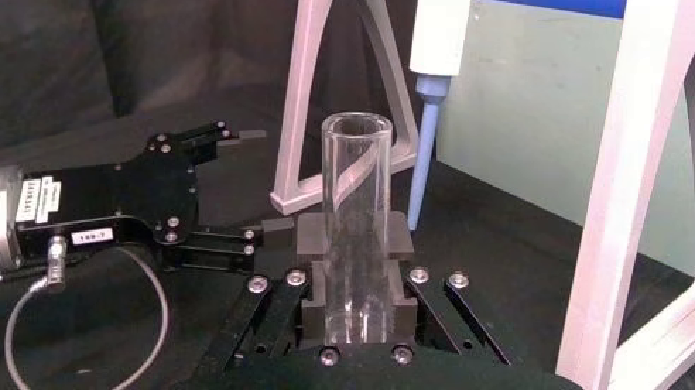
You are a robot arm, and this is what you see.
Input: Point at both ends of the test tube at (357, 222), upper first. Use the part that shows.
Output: (354, 112) and (361, 344)
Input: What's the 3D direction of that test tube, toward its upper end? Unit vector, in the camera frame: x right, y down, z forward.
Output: [-0.02, -0.94, -0.35]
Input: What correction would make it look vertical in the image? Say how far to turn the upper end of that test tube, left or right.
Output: Turn it 2° right.
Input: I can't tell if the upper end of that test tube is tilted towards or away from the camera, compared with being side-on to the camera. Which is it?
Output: Towards the camera.
